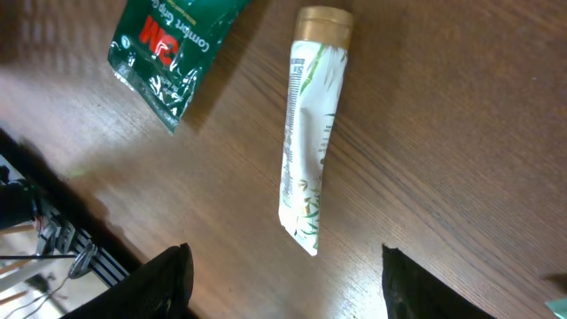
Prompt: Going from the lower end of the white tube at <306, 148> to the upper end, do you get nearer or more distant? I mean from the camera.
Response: Nearer

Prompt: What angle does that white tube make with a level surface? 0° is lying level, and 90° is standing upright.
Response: 1 degree

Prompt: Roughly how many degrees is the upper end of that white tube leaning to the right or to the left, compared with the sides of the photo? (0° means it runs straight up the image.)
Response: To the right by 8 degrees

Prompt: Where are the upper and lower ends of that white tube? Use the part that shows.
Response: <321, 42> and <292, 252>

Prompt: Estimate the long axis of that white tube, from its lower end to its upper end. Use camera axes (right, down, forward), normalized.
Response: (0.11, -0.96, -0.25)

